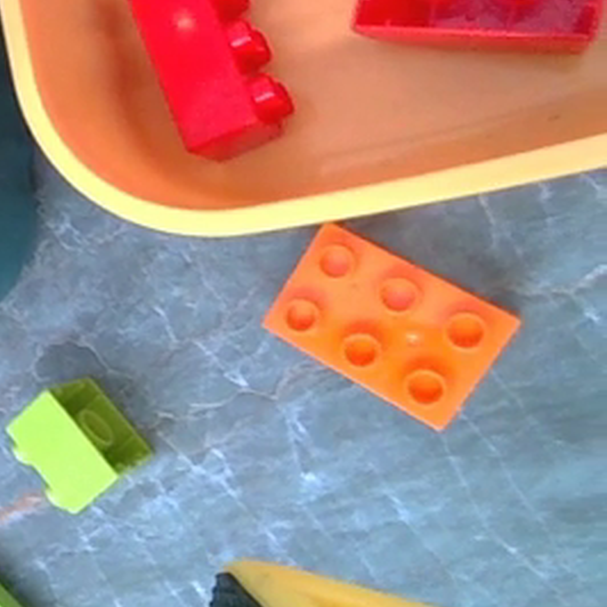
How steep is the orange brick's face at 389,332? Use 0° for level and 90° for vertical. 1°.
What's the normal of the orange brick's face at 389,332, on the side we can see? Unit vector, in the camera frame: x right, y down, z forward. (-0.19, 0.06, -0.98)
